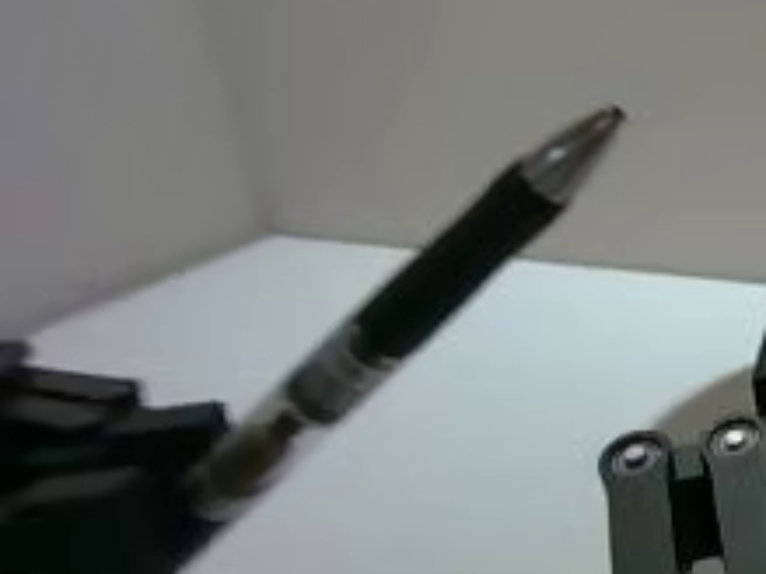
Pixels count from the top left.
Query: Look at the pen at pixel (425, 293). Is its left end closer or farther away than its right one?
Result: Farther away
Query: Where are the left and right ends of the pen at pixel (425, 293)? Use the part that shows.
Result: (194, 513) and (619, 108)
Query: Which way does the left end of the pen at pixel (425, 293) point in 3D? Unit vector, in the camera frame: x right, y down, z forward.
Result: [-0.54, 0.56, 0.63]
